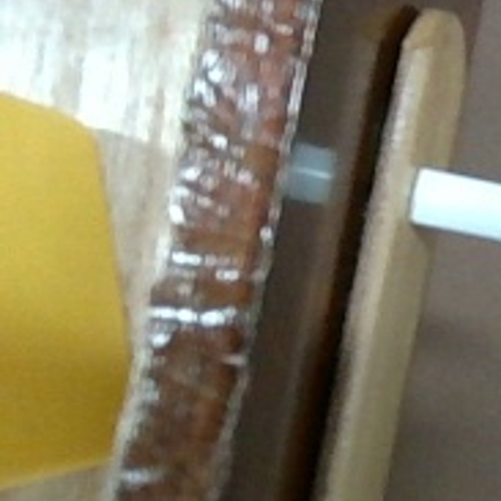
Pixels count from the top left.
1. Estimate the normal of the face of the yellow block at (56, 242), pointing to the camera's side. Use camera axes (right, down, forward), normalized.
(0.76, -0.16, -0.63)
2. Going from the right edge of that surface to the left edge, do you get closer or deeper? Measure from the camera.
Closer.
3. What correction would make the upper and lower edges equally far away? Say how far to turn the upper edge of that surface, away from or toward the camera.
Turn it toward the camera by 13 degrees.
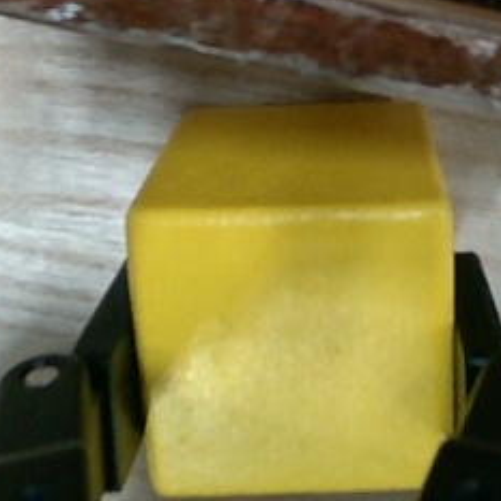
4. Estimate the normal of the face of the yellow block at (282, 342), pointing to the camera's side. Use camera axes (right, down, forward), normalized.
(-0.10, 0.44, -0.89)
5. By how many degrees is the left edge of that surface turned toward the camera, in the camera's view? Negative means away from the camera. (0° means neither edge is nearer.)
-4
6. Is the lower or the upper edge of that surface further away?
The lower edge.
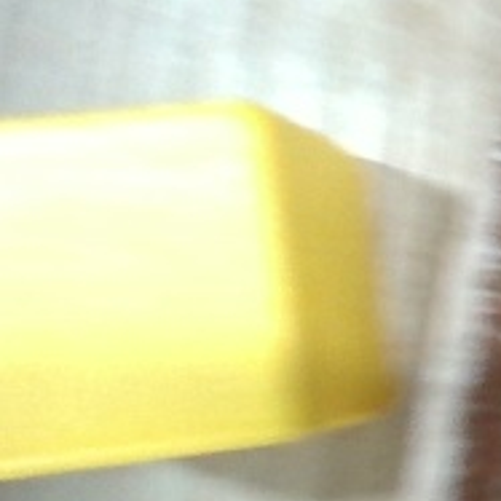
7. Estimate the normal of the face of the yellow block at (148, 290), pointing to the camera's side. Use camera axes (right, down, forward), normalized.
(-0.28, -0.05, -0.96)
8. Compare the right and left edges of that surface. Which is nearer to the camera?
The right edge.
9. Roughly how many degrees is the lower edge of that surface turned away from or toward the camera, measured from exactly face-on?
Toward the camera by 1 degree.
